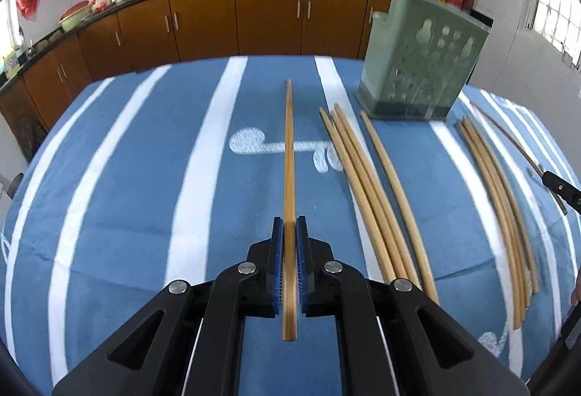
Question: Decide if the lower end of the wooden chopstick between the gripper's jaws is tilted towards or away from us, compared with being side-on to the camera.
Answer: Towards

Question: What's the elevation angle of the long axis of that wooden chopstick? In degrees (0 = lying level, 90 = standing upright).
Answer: 2°

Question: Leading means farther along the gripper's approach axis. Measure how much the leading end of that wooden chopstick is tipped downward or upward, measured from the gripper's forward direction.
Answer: Up by 33°

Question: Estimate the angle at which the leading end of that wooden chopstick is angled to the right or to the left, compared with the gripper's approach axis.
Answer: 0°

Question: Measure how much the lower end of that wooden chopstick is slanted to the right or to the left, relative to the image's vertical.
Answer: 0°

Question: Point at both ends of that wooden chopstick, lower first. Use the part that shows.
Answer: (290, 341) and (288, 79)

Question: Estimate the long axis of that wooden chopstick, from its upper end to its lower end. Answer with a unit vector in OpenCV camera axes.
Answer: x=0.01, y=0.83, z=-0.56

